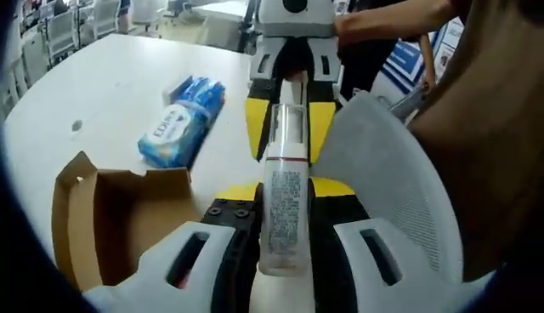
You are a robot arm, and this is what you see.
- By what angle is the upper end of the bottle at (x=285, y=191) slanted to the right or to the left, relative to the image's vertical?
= 3° right
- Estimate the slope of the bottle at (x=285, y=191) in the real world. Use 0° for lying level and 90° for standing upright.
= 25°
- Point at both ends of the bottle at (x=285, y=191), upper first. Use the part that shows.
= (x=289, y=104) and (x=280, y=275)
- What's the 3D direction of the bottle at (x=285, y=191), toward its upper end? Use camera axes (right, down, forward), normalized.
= [0.07, -0.97, 0.25]
